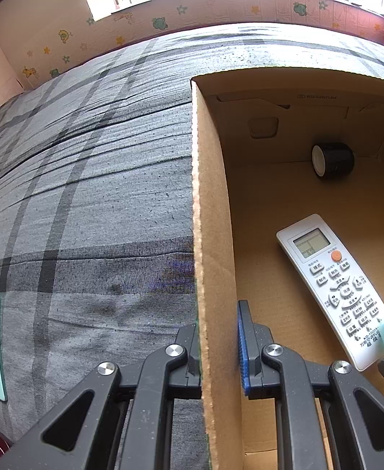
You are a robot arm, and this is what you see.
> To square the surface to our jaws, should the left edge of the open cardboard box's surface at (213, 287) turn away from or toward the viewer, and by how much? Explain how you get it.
Normal (right, down, forward): x=0.88, y=-0.24, z=-0.42
Line between the fingertips: x=0.99, y=0.00, z=-0.12
Result: turn it away from the viewer by 67 degrees
